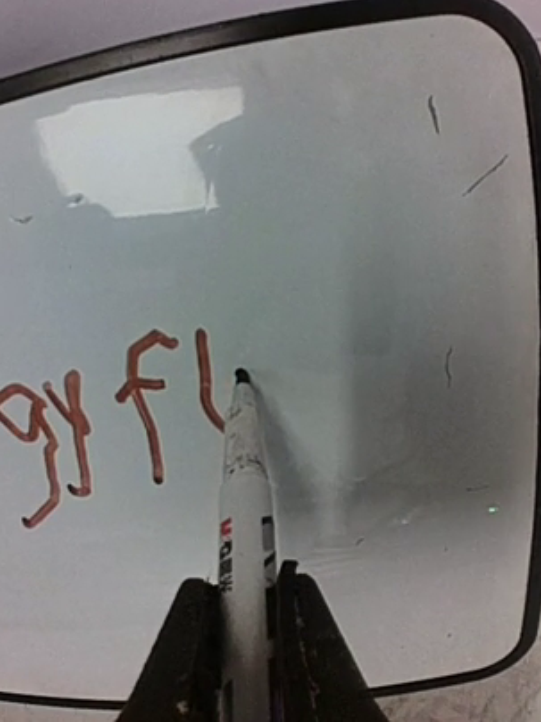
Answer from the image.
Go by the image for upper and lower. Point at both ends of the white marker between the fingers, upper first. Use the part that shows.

(244, 370) and (247, 721)

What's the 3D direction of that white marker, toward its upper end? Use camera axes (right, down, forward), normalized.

[-0.04, -0.41, 0.91]

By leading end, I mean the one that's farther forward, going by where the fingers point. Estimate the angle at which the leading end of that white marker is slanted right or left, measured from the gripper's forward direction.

0 degrees

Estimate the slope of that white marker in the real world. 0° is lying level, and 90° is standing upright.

32 degrees

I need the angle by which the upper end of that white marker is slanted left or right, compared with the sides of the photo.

0 degrees

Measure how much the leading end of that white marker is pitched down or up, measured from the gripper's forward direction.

Down by 8 degrees

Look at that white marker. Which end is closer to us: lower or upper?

Lower

